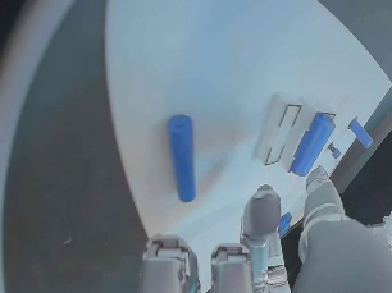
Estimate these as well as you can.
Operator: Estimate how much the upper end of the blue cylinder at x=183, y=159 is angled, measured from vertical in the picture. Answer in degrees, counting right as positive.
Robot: -7
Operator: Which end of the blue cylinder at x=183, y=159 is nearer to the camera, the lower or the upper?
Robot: the upper end
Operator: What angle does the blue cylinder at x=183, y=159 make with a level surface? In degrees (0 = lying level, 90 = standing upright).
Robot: 2 degrees
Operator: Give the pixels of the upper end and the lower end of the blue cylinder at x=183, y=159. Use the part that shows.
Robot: x=179, y=115 and x=189, y=202
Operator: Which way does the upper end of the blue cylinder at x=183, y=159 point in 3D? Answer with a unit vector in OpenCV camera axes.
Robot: [-0.06, -0.78, -0.62]
